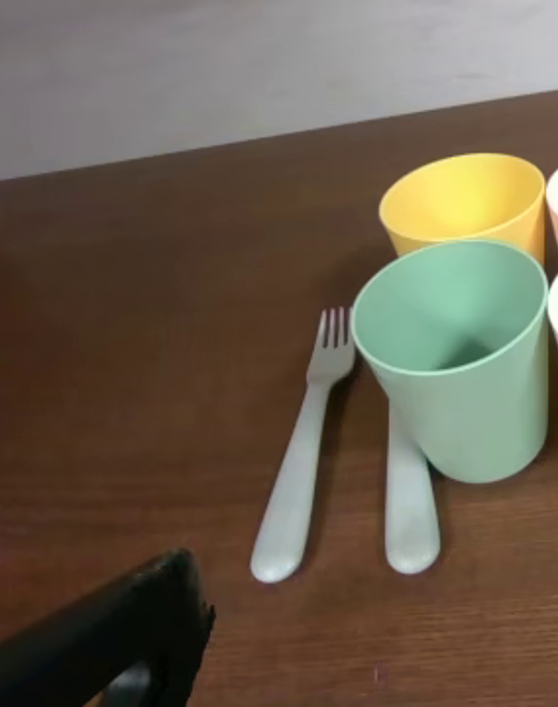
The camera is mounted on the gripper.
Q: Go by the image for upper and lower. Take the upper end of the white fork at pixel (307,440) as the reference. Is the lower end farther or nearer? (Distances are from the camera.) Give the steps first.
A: Ends: lower (269,583); upper (342,308)
Axis, upper to lower (right, down, forward): x=-0.23, y=0.68, z=-0.70
Result: nearer
